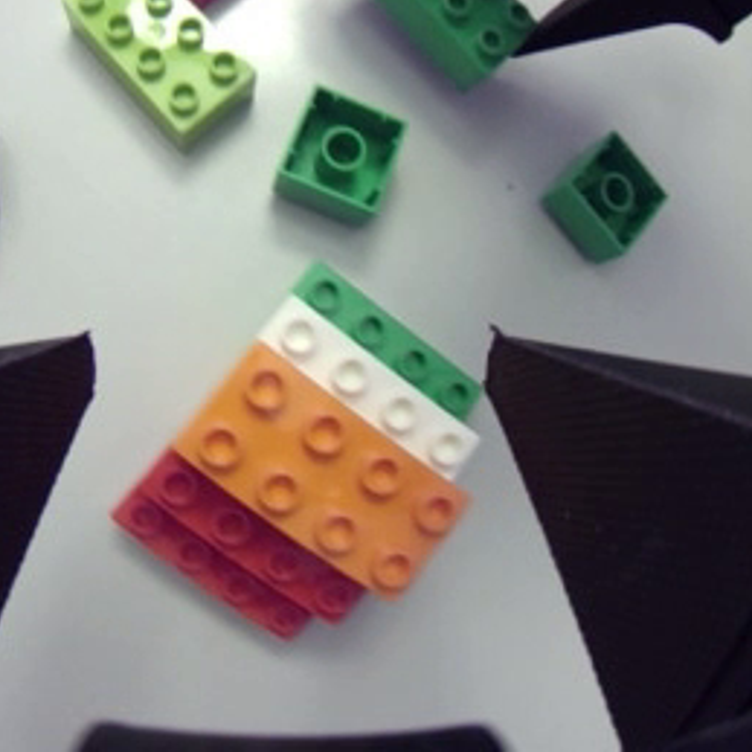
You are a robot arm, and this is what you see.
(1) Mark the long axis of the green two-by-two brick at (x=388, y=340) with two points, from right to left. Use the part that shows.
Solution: (x=473, y=406) and (x=304, y=273)
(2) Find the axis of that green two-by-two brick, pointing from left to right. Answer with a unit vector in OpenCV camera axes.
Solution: (0.77, 0.61, 0.19)
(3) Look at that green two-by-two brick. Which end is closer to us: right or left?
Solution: left
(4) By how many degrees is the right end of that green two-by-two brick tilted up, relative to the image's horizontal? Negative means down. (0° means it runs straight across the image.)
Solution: -38
